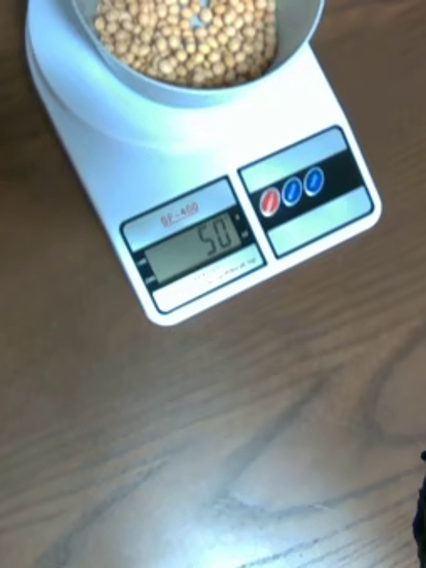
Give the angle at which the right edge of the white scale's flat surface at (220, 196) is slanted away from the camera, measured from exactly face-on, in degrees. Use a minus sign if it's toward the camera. 14
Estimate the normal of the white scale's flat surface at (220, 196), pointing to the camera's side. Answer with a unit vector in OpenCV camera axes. [0.22, 0.00, -0.97]
